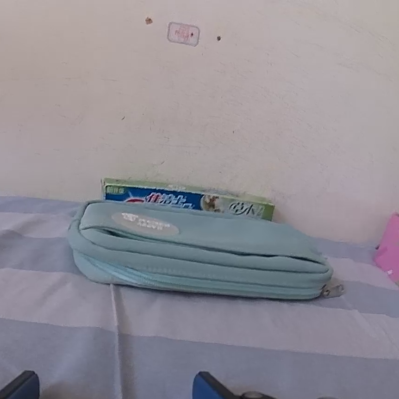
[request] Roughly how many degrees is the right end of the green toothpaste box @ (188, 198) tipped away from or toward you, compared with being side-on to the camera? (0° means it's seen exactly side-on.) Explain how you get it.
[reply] Ends: right (273, 212); left (101, 189)
Axis, left to right (right, down, forward): [0.95, 0.12, 0.29]
Result: 16 degrees away from me
